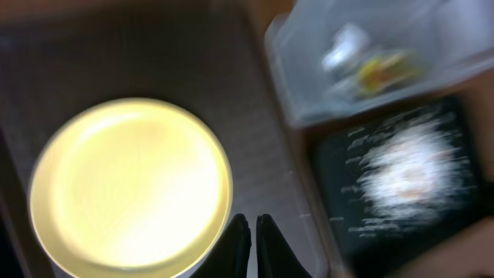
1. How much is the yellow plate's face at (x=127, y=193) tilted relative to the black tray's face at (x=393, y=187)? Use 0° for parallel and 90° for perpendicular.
0 degrees.
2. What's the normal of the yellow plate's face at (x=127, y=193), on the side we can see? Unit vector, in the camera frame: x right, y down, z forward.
x=0.27, y=-0.07, z=-0.96
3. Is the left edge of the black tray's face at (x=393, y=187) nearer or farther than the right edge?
Nearer.
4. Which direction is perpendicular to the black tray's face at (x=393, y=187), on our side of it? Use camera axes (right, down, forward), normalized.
x=0.26, y=-0.08, z=-0.96
